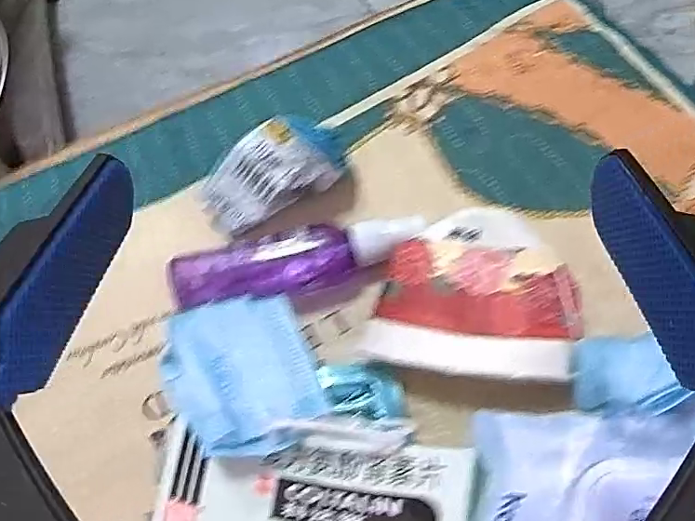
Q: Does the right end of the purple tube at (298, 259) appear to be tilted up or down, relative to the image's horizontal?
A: Up
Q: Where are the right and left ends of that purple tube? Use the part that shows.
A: (425, 225) and (170, 285)
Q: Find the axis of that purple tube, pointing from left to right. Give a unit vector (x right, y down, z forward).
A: [0.96, -0.26, 0.14]
